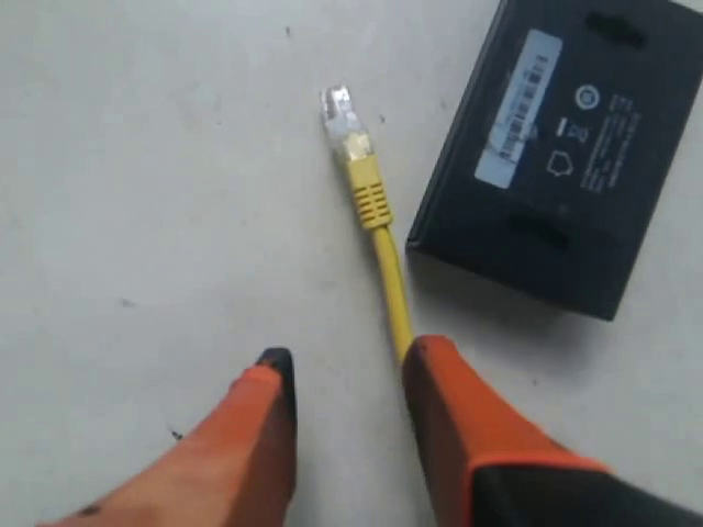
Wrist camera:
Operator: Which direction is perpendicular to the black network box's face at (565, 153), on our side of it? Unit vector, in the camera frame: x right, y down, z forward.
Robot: (0.05, 0.00, -1.00)
